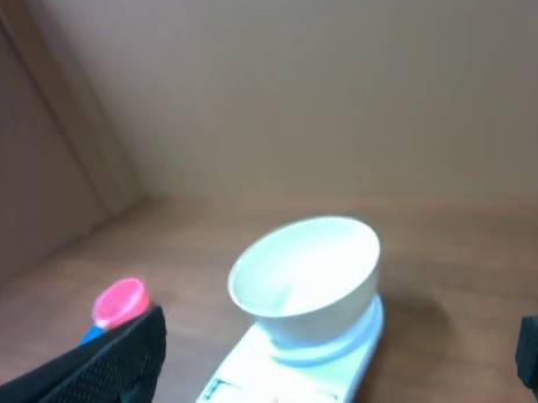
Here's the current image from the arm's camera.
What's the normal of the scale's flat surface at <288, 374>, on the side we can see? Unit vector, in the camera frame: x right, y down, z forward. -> (-0.35, -0.83, -0.43)
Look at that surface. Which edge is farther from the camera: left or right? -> The left edge.
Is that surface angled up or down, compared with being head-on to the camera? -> Up.
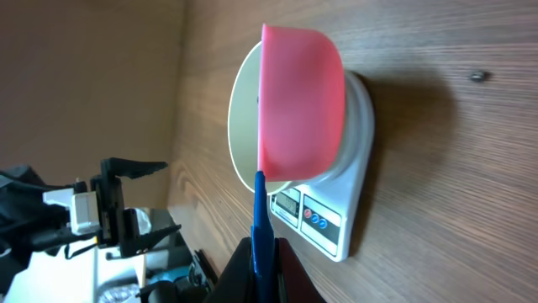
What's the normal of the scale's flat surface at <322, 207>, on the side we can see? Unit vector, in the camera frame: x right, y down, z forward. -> (-0.85, 0.07, -0.53)
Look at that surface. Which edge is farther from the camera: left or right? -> The left edge.
